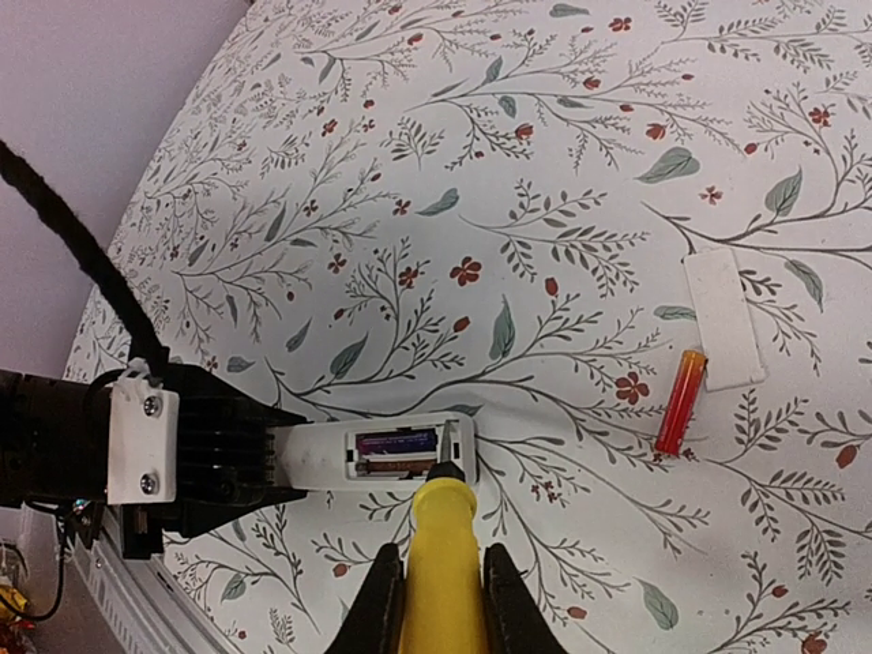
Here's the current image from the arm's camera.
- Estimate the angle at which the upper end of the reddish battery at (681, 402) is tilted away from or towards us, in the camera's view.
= Away by 9°
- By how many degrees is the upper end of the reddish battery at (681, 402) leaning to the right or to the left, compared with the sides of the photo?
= Right by 17°
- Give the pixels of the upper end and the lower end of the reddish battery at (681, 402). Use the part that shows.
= (696, 351) and (665, 453)
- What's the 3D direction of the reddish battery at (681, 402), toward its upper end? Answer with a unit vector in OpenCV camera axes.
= x=0.37, y=-0.92, z=0.13
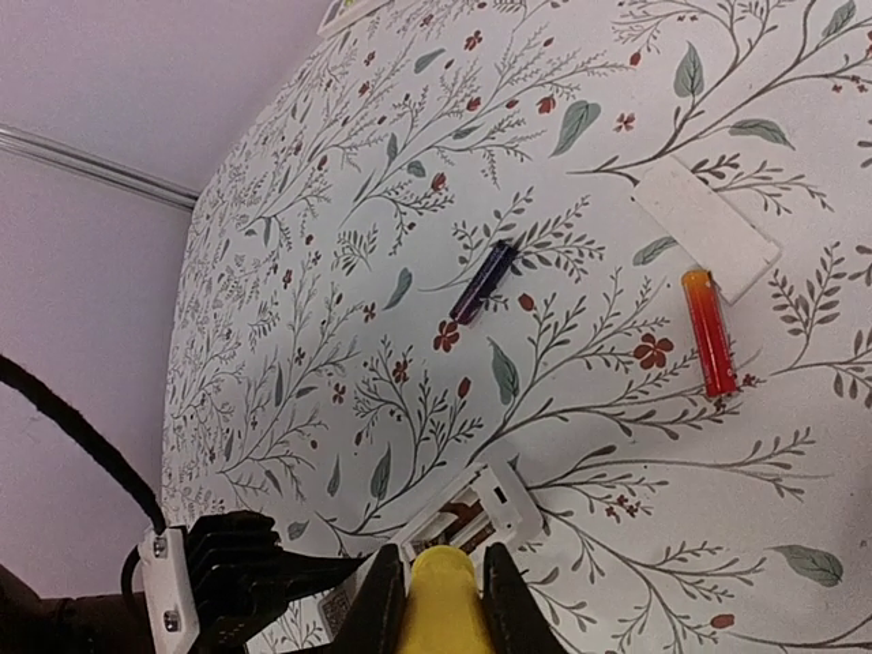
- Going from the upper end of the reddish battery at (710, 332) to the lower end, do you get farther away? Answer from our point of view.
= Nope
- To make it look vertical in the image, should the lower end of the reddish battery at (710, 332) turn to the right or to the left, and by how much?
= Turn it left by 12°
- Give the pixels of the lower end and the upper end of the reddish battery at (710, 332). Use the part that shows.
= (722, 396) and (695, 269)
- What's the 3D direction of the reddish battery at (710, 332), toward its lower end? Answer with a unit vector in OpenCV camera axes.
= x=0.03, y=0.94, z=-0.34
